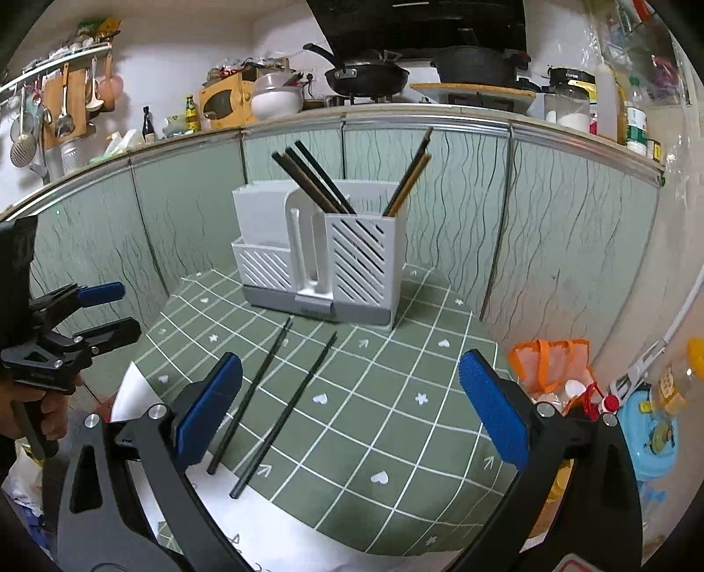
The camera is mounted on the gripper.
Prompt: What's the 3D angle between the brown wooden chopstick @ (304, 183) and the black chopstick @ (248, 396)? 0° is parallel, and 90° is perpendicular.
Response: 74 degrees

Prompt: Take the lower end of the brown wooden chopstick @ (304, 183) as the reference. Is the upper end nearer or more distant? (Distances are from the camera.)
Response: nearer

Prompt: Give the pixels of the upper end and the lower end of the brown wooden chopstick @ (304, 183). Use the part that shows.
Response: (275, 151) and (334, 216)

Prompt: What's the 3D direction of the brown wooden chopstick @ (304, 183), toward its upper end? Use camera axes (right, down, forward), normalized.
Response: (-0.57, -0.57, -0.59)

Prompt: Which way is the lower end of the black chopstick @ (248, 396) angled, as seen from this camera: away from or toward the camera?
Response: toward

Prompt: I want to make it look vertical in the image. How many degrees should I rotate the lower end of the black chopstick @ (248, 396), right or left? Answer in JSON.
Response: {"turn": "right", "degrees": 28}

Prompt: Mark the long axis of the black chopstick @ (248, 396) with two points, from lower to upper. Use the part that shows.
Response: (209, 474) and (291, 317)

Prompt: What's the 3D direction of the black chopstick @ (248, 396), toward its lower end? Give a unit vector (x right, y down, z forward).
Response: (-0.20, 0.55, -0.81)

